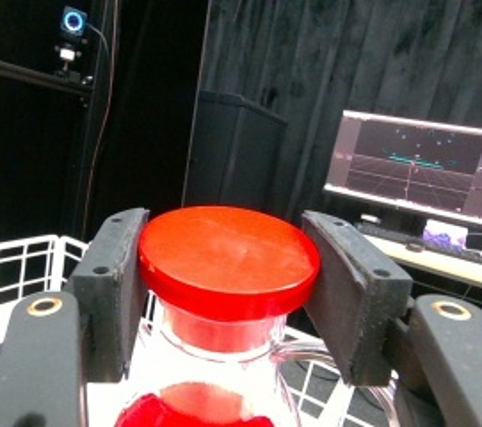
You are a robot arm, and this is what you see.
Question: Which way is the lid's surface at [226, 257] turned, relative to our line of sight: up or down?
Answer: Up

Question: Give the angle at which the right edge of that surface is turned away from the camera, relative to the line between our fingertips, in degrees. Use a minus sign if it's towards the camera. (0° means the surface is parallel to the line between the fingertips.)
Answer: 4

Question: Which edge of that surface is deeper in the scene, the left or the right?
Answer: The right edge

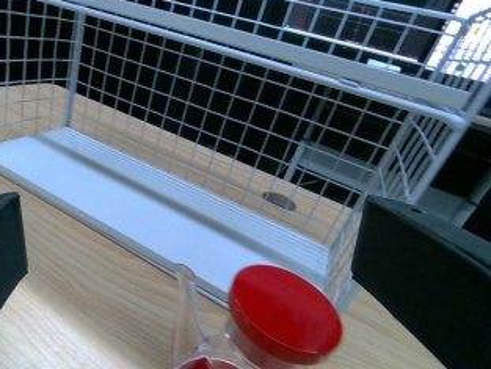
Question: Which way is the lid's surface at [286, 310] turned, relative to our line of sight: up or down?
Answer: Up

